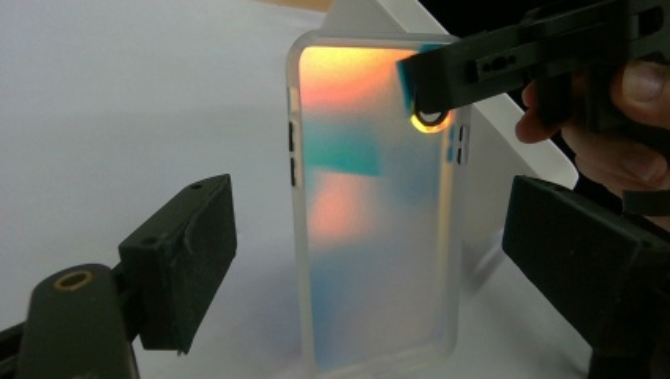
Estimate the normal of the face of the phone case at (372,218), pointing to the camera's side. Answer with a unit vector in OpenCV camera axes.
x=0.29, y=0.20, z=-0.94

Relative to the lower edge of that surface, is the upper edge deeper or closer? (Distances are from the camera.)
Closer.

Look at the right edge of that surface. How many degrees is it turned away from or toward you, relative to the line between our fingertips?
17 deg away.

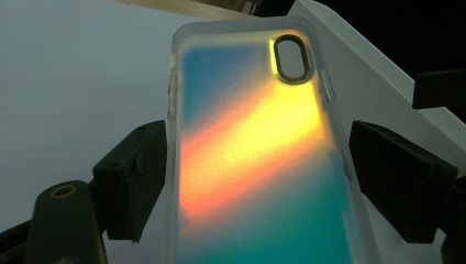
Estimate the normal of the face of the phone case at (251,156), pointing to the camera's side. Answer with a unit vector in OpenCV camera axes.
x=-0.03, y=-0.45, z=-0.89

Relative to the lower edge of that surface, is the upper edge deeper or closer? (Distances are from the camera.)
Deeper.

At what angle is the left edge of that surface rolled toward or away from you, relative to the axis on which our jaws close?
1 deg away.

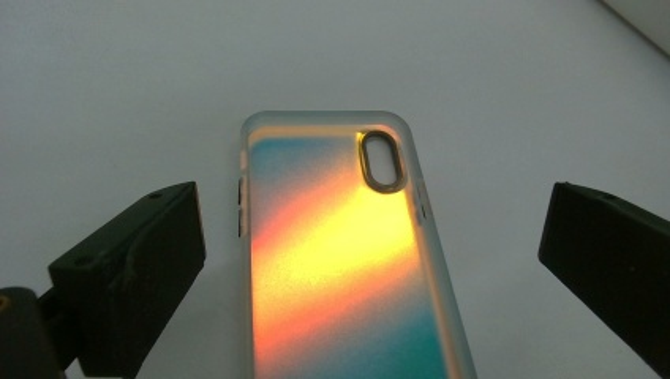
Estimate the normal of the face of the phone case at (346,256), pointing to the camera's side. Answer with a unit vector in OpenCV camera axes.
x=0.16, y=-0.48, z=-0.86

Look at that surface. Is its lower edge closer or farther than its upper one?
Closer.

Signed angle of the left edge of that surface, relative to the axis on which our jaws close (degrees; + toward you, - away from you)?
9

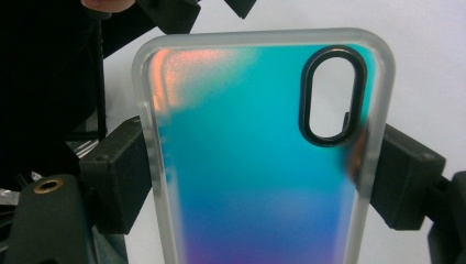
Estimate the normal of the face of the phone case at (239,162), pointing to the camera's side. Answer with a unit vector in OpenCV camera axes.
x=-0.09, y=0.40, z=-0.91

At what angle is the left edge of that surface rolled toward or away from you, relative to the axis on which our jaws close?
6 deg away.

